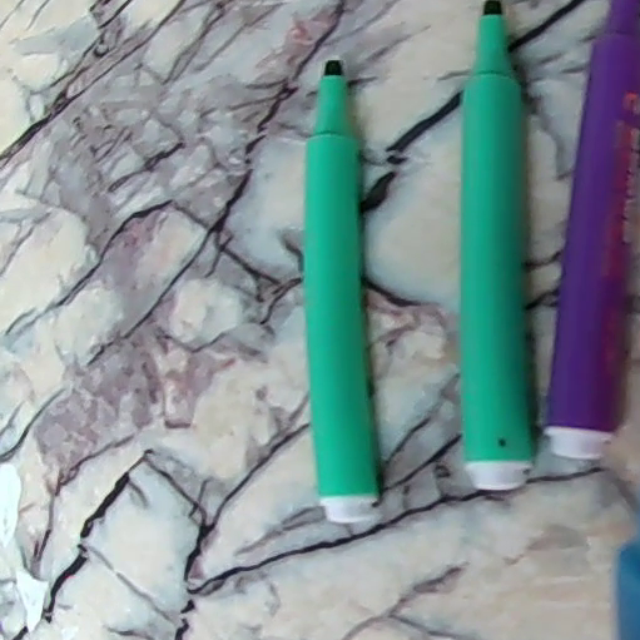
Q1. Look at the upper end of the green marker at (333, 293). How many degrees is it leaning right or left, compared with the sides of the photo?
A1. 3° left

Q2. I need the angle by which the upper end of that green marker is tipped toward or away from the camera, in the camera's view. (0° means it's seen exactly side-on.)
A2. 17° away from the camera

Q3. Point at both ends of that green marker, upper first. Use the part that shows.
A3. (334, 61) and (354, 523)

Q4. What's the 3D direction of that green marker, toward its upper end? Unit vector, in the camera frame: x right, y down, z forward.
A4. [-0.05, -0.97, 0.24]

